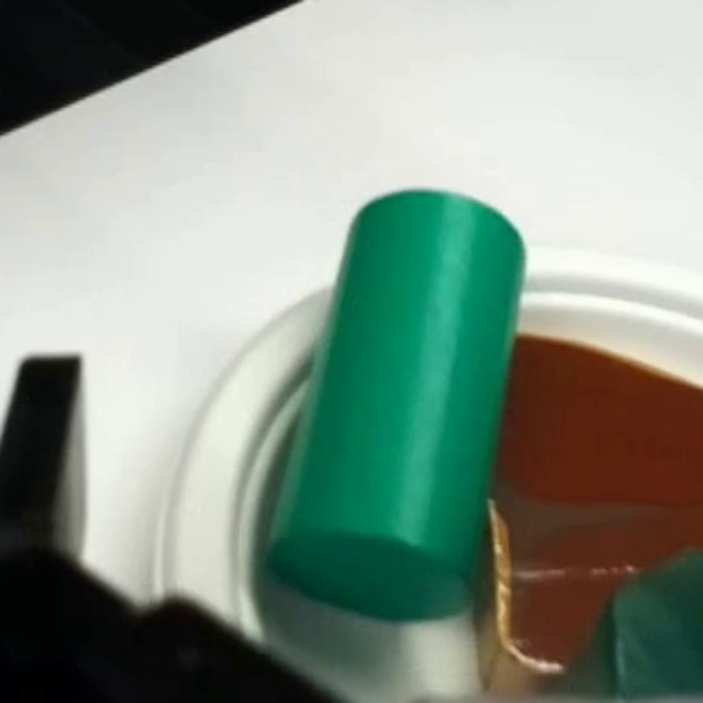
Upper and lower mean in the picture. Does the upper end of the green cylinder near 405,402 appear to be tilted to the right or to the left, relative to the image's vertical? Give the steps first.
Ends: upper 439,192; lower 370,617
Result: right
